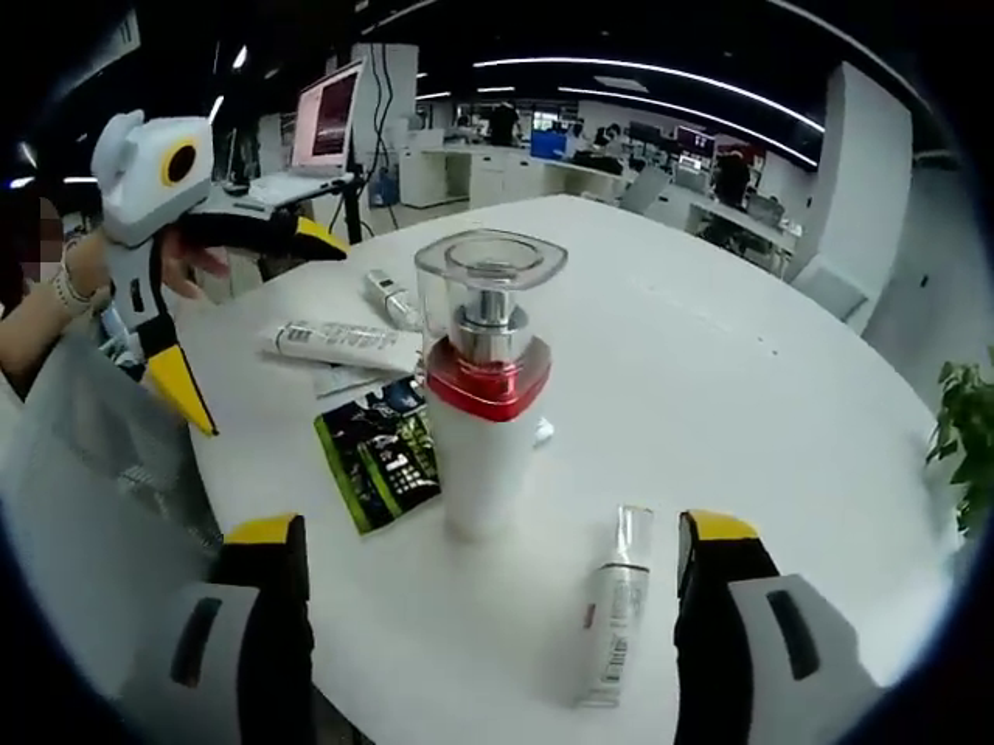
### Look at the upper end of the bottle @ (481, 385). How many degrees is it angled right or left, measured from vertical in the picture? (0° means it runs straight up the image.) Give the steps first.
Ends: upper (479, 230); lower (484, 539)
Result: 1 degree left

